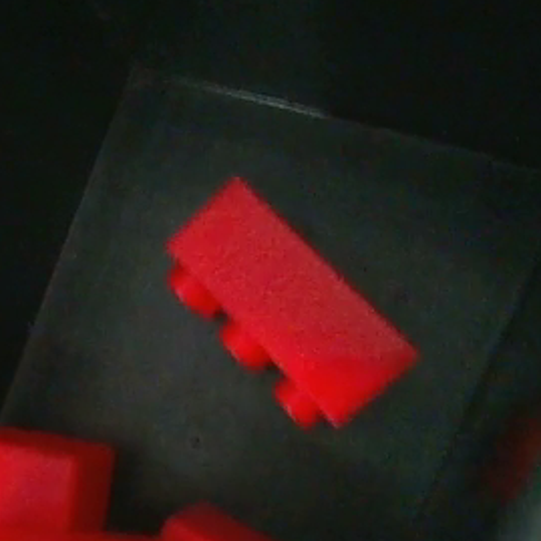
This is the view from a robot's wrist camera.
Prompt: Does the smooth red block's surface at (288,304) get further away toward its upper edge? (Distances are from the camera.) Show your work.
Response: Normal (right, down, forward): (-0.09, -0.18, -0.98)
Result: yep

